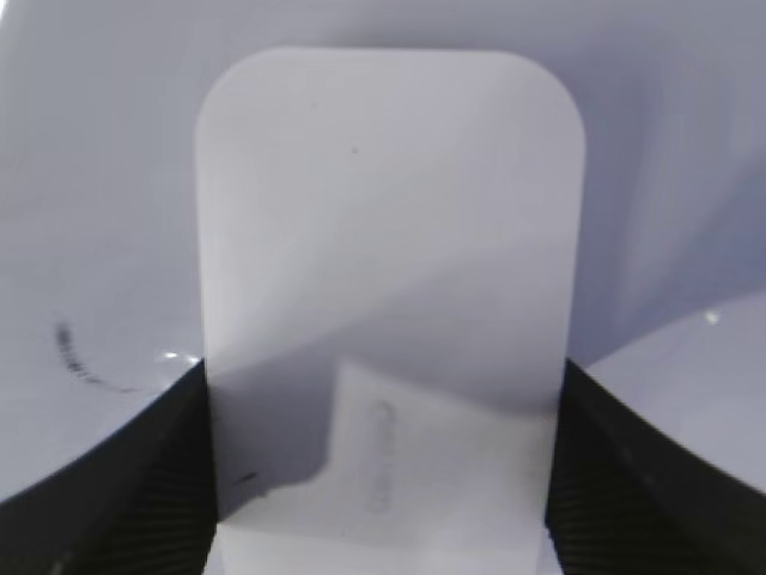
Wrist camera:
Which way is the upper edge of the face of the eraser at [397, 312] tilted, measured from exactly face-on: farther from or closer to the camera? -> Closer.
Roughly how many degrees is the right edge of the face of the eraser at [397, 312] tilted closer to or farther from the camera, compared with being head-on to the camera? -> 0°.
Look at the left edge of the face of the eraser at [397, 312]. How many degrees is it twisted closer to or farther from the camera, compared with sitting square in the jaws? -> Farther by 2°.
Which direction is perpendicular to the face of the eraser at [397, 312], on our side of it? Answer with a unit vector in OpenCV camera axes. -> x=-0.02, y=0.29, z=-0.96
